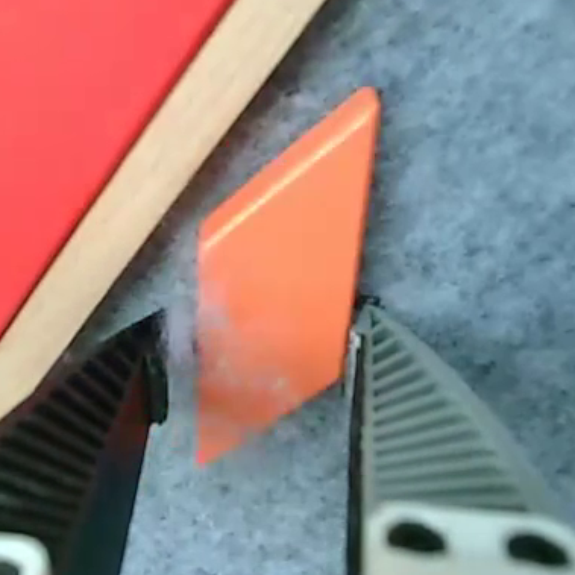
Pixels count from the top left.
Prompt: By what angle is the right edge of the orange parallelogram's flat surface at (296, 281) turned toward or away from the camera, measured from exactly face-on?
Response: Away by 3°

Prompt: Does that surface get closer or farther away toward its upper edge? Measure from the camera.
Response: Closer

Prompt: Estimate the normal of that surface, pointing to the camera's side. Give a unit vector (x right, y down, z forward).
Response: [0.04, 0.51, -0.86]

